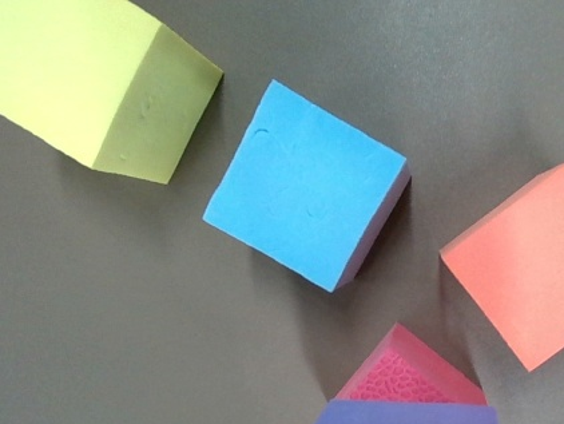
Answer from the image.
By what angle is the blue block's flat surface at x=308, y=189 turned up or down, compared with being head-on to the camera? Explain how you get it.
Normal (right, down, forward): x=-0.26, y=-0.03, z=-0.96
Result: 5 degrees up.

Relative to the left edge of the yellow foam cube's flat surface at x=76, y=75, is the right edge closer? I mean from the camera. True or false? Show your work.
Normal (right, down, forward): x=-0.23, y=-0.01, z=-0.97
Result: True.

